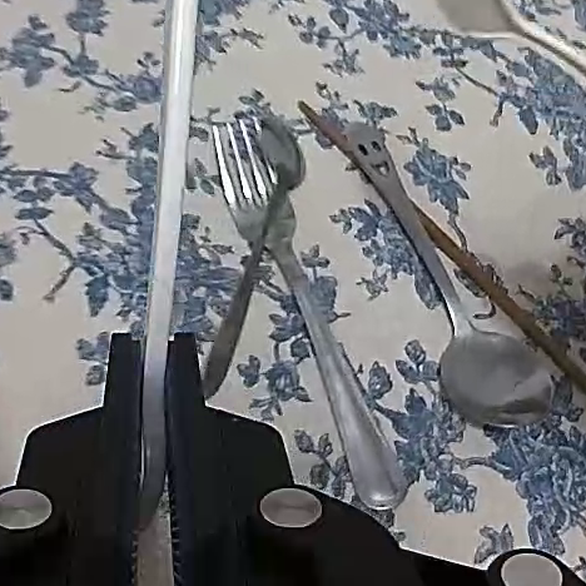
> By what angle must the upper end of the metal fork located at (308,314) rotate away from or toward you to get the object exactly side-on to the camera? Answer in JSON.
{"turn": "toward", "degrees": 26}
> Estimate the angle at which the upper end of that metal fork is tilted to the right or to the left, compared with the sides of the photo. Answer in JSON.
{"direction": "left", "degrees": 24}
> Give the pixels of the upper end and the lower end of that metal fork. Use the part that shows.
(219,122) and (393,506)
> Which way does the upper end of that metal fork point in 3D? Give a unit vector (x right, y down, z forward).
x=-0.37, y=-0.82, z=0.44
